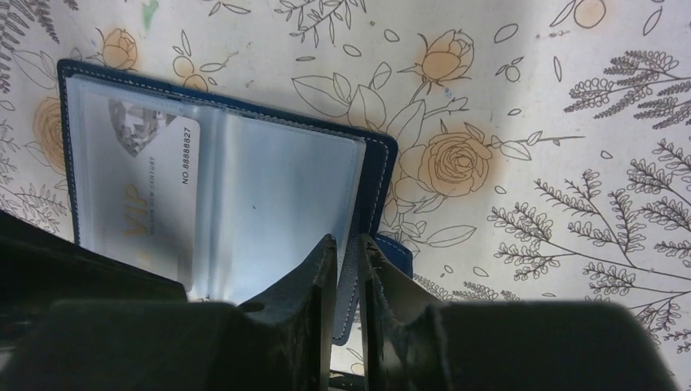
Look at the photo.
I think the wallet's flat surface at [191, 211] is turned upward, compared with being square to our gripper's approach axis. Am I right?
yep
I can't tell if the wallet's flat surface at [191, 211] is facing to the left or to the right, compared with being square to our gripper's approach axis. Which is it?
left
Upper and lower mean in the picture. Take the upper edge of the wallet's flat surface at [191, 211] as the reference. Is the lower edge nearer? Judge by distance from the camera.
nope
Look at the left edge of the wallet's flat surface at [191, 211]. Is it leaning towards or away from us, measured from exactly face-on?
away
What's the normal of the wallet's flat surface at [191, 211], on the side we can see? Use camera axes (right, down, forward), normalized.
(-0.16, 0.32, -0.93)
